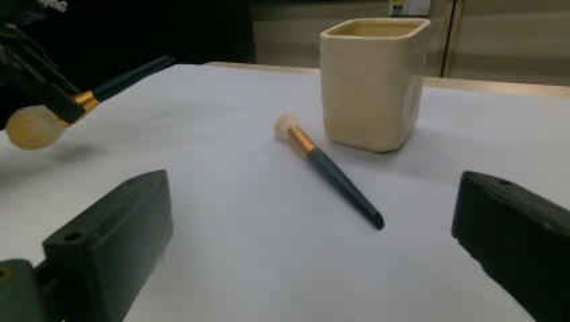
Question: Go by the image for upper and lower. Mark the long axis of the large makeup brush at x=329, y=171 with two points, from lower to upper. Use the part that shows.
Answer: x=383, y=226 and x=277, y=119

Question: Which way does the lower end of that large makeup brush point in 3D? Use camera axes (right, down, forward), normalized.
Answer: [0.43, 0.52, -0.74]

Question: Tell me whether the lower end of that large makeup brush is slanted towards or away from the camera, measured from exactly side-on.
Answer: Towards the camera

